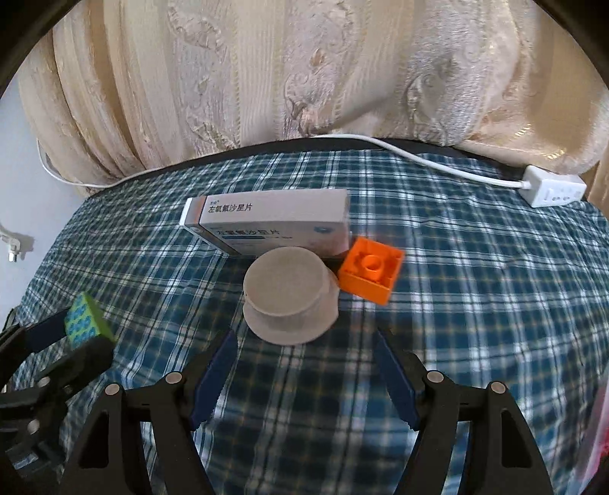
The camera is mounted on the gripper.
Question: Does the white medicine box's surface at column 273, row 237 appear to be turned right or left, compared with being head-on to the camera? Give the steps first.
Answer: Normal (right, down, forward): (-0.12, 0.92, -0.37)
Result: Left

